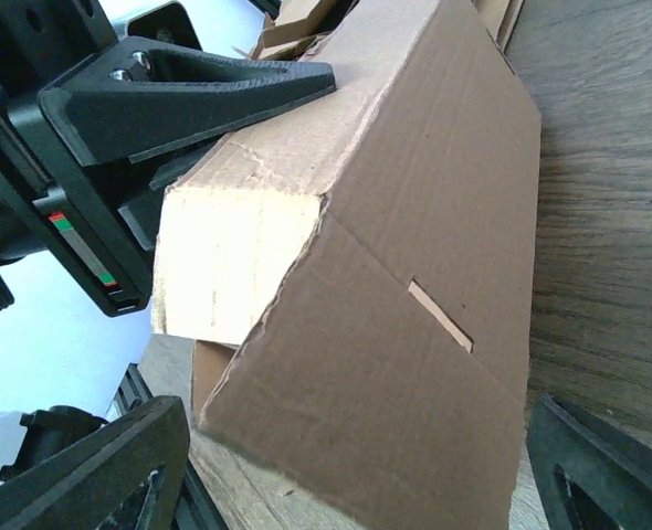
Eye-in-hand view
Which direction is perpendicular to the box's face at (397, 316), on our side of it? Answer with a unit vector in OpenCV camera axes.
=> x=0.64, y=-0.26, z=-0.72
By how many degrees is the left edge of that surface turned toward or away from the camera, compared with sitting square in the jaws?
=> 44 degrees toward
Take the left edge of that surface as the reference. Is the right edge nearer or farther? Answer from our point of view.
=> Farther
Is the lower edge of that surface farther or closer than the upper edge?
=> Closer
